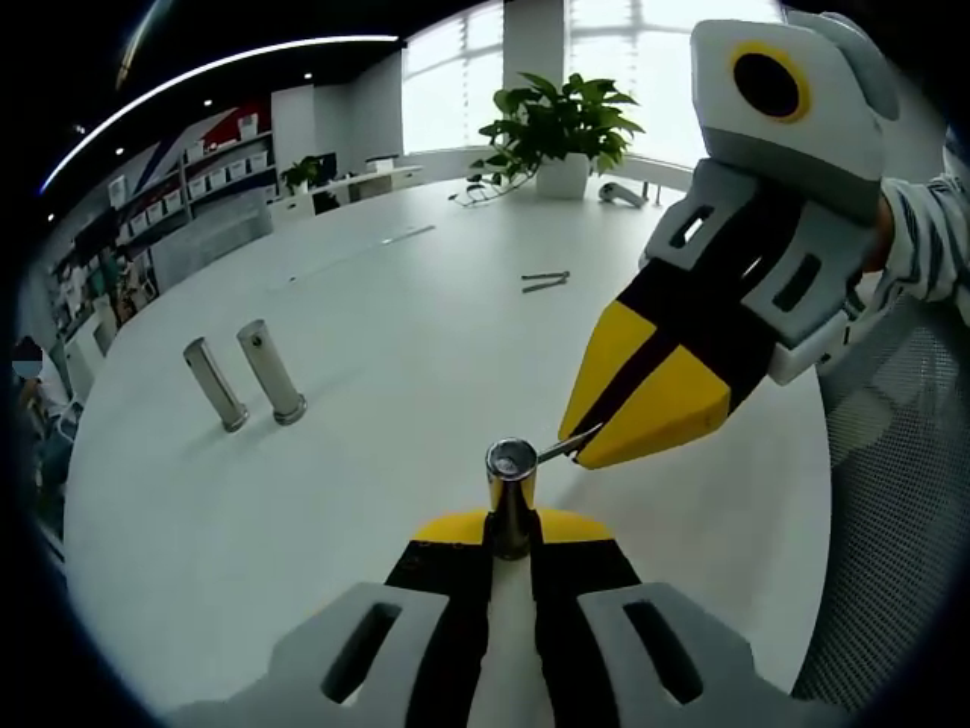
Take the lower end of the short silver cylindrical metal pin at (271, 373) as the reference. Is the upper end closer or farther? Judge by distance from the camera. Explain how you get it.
Ends: upper (248, 324); lower (297, 420)
Axis, lower to upper (right, down, forward): (-0.05, -0.78, -0.63)
Result: Closer.
